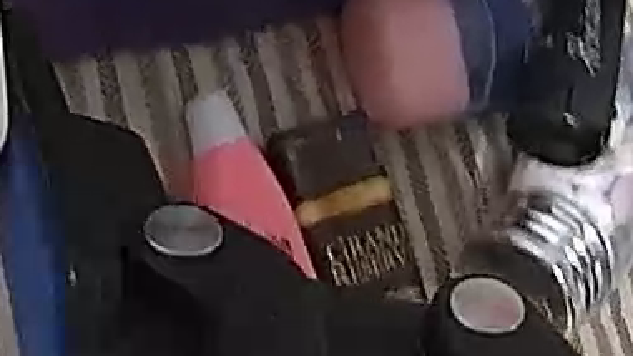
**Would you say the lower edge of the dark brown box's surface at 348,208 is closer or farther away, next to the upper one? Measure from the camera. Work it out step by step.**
Normal (right, down, forward): [0.47, -0.32, -0.82]
Result: Closer

